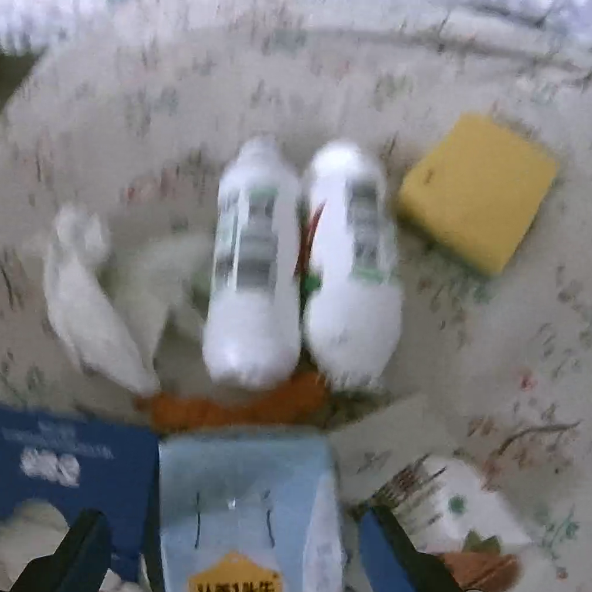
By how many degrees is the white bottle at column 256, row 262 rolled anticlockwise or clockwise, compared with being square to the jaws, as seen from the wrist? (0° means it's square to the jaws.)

3 deg clockwise

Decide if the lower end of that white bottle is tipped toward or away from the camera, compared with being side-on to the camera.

toward the camera

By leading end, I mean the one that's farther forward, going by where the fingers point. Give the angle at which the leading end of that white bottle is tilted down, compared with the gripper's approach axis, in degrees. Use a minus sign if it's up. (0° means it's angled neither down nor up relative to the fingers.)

-65

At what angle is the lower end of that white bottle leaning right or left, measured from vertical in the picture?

2 deg left

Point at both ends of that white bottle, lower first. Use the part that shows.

column 250, row 389 and column 260, row 137

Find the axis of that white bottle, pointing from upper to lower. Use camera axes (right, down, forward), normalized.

(-0.01, 0.91, -0.41)

